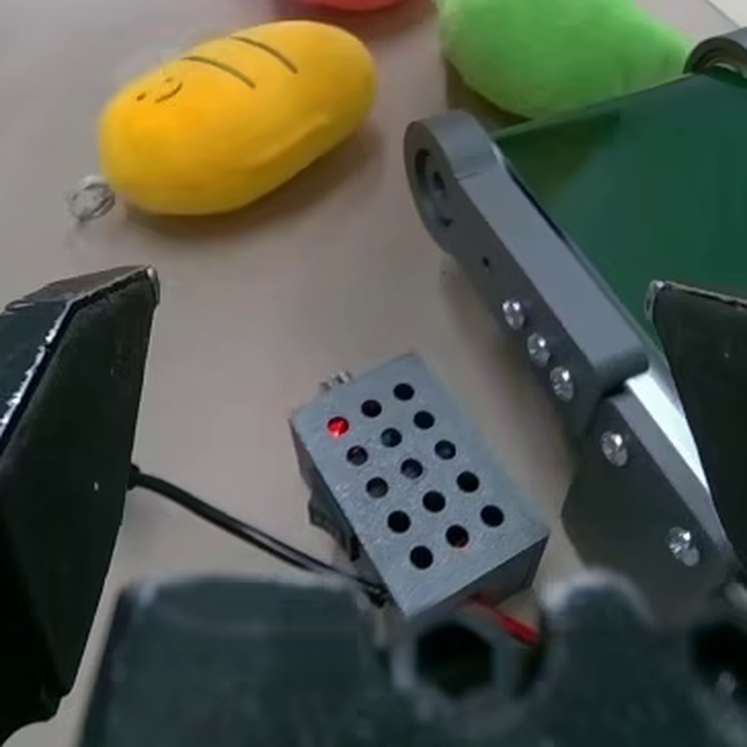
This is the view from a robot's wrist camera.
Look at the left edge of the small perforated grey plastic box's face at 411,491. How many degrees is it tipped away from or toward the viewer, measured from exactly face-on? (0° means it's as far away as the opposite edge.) Toward the viewer by 7 degrees
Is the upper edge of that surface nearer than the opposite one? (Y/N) N
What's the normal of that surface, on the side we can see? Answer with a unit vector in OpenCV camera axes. [0.07, -0.54, -0.84]
